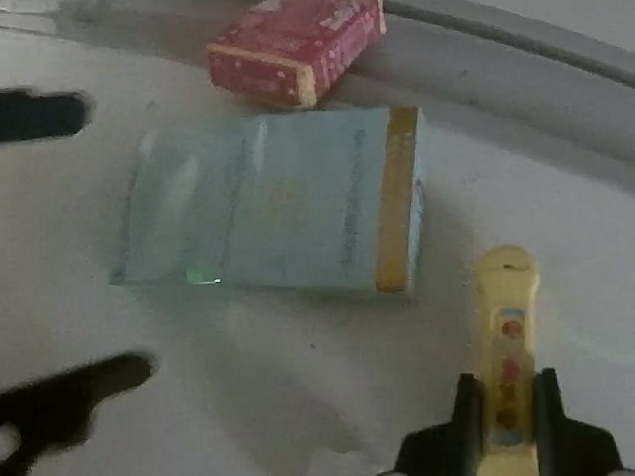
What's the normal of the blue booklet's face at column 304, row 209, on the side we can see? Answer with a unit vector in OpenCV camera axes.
(-0.36, -0.27, -0.89)
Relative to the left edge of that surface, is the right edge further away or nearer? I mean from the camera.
Nearer.
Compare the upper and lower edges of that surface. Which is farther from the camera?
Upper.
